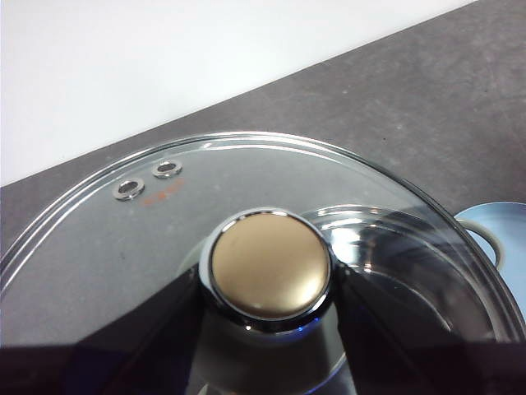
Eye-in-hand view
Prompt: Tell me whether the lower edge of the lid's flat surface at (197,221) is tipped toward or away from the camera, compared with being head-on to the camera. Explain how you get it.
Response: Normal (right, down, forward): x=0.00, y=-0.58, z=-0.81
Result: Toward the camera

